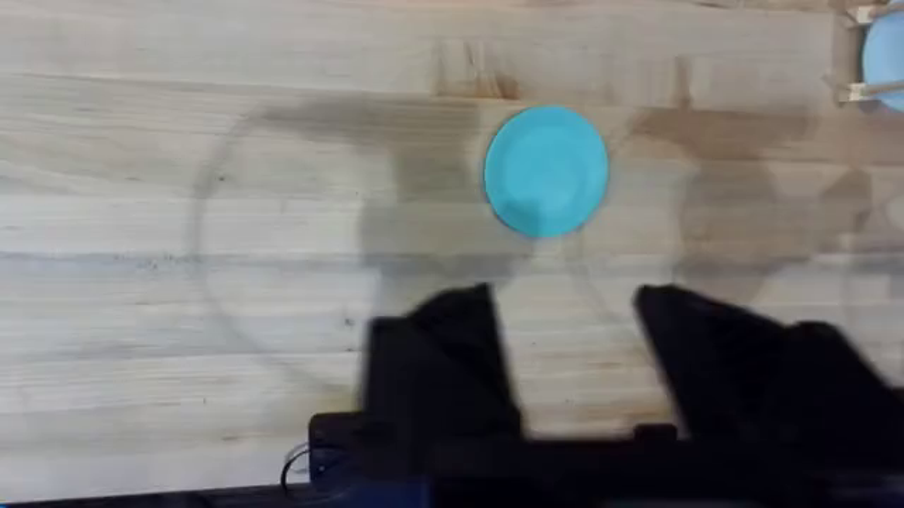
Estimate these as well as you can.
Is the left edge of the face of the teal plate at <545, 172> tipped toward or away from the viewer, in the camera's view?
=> toward
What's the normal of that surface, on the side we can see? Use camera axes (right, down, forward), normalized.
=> x=0.14, y=0.18, z=-0.97
